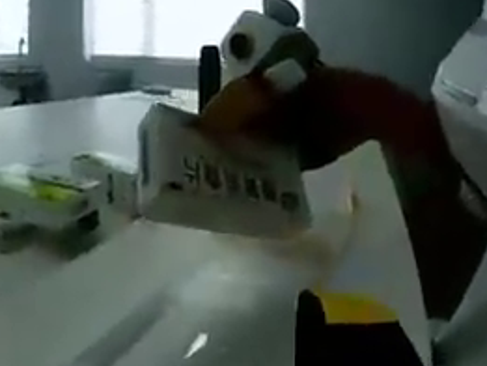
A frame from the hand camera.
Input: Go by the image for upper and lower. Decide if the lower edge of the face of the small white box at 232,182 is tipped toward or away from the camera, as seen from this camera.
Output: toward
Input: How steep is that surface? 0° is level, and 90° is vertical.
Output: 52°
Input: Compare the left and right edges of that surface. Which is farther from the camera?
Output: right
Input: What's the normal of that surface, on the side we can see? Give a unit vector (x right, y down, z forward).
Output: x=0.64, y=-0.36, z=-0.67
